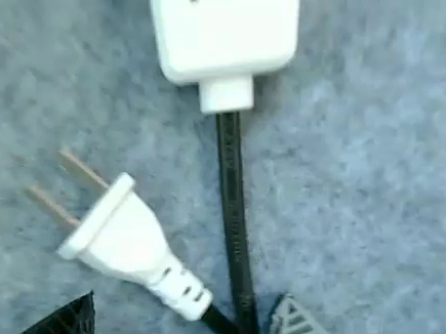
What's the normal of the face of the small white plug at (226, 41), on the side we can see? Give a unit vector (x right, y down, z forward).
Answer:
(0.02, 0.07, -1.00)
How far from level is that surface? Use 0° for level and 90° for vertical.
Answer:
5°
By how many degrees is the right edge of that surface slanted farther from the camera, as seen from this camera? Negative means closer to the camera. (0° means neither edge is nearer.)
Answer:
1
